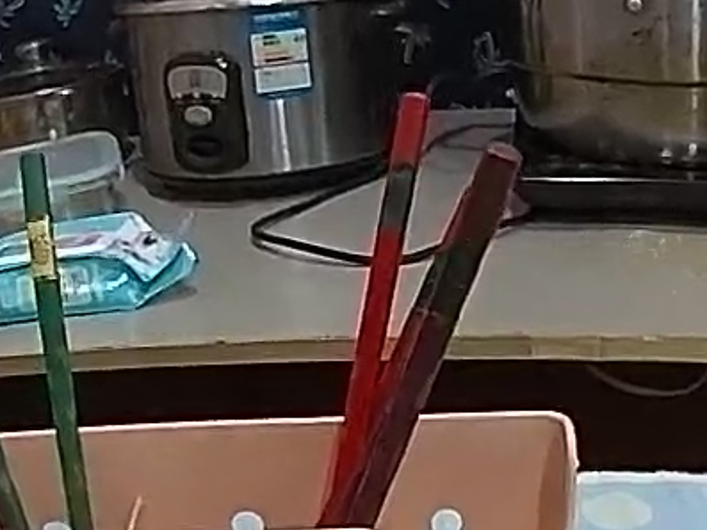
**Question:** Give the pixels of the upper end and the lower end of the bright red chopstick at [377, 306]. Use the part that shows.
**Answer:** [418, 91] and [335, 524]

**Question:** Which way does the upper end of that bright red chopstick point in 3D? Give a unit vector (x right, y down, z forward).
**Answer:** x=0.18, y=-0.98, z=0.00

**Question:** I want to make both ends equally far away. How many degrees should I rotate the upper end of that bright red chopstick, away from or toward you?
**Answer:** turn it away from me by 2 deg

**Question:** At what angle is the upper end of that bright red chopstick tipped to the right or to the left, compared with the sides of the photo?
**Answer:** right by 11 deg

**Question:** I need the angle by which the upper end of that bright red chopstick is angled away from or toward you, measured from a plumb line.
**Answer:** away by 20 deg

